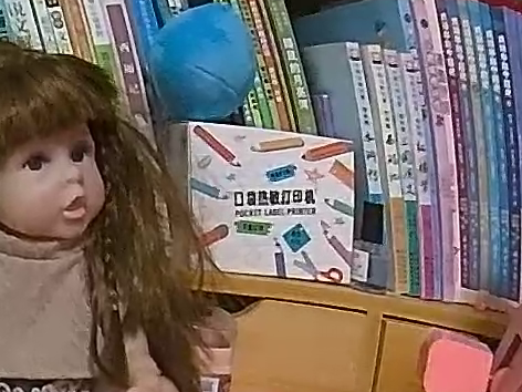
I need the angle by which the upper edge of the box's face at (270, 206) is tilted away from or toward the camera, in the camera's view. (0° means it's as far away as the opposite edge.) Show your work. Normal (right, down, forward): [0.32, 0.04, -0.94]
Result: 3 deg toward
